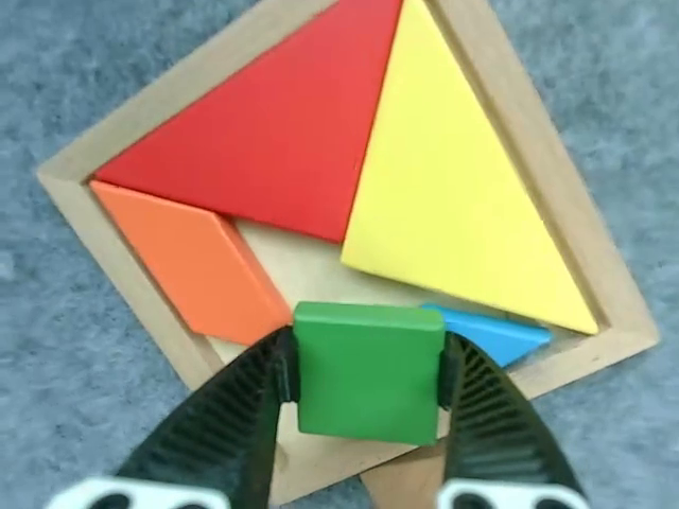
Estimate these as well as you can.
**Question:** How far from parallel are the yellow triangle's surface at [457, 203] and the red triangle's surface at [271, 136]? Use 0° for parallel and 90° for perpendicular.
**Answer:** 2°

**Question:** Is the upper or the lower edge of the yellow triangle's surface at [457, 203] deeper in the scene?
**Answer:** The lower edge

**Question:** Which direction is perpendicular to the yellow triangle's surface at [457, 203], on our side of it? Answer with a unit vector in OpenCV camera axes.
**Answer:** [-0.13, 0.25, -0.96]

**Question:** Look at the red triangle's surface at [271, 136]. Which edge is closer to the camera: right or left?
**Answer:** The right edge

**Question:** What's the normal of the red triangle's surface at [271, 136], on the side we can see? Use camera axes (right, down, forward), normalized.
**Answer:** [-0.16, 0.23, -0.96]

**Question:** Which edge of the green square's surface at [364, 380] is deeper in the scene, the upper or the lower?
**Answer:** The lower edge

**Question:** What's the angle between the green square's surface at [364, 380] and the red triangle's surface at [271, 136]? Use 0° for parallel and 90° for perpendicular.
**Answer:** 4°

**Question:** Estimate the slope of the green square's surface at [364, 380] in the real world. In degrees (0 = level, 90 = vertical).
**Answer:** 3°

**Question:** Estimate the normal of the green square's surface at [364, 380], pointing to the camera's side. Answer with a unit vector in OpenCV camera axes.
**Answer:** [-0.16, 0.29, -0.94]

